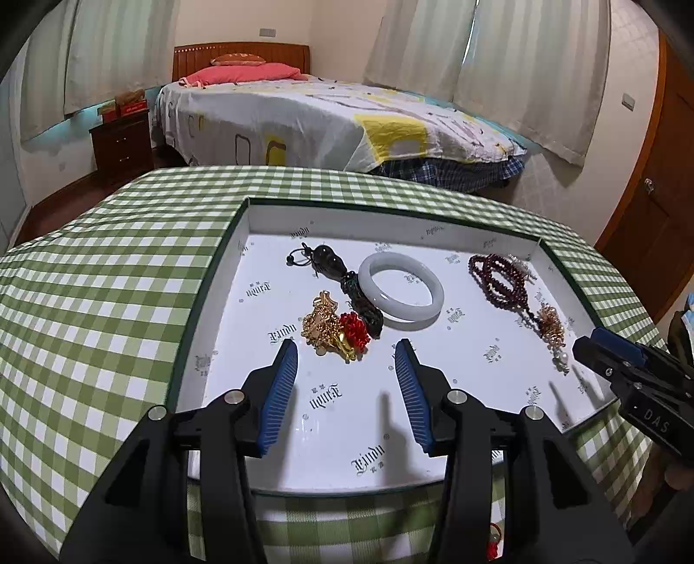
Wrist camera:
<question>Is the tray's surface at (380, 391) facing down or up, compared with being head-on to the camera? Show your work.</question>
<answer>Normal (right, down, forward): (0.15, -0.70, -0.70)
Result: up</answer>
